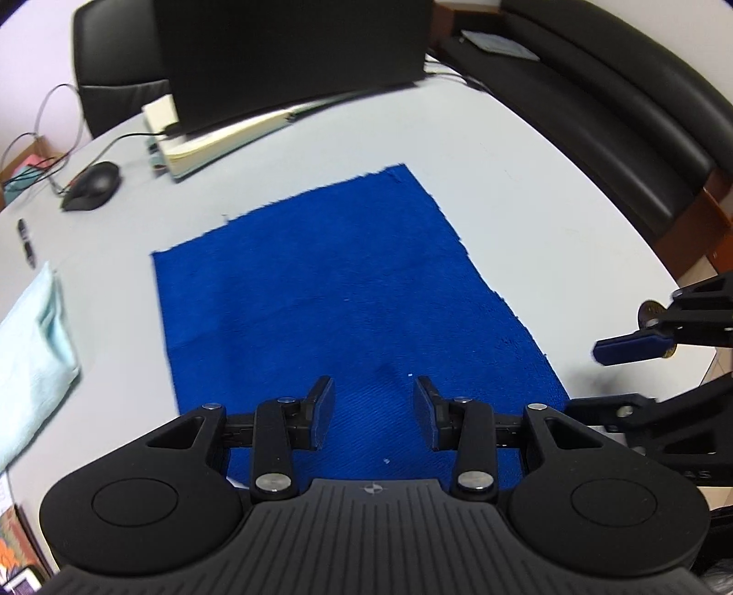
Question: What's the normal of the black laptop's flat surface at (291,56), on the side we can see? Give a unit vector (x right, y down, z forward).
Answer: x=0.49, y=0.76, z=-0.43

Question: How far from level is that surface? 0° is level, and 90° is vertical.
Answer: 89°

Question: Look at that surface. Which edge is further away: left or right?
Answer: right

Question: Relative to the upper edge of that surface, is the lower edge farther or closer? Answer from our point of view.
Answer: farther

